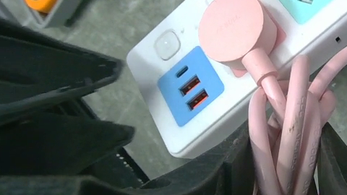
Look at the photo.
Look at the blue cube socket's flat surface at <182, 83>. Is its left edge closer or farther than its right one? farther
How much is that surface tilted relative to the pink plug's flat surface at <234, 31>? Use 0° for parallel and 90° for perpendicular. 4 deg
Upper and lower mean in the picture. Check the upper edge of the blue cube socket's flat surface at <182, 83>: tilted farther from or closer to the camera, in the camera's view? farther from the camera
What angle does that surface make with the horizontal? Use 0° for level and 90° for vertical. 14 deg
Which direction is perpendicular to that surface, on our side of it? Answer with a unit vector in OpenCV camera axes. x=-0.66, y=-0.16, z=-0.73
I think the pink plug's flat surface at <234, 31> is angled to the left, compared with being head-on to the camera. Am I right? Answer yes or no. yes
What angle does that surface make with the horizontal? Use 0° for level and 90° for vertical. 17 deg
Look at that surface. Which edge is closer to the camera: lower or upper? the lower edge
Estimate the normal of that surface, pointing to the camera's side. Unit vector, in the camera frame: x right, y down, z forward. x=-0.61, y=-0.18, z=-0.77
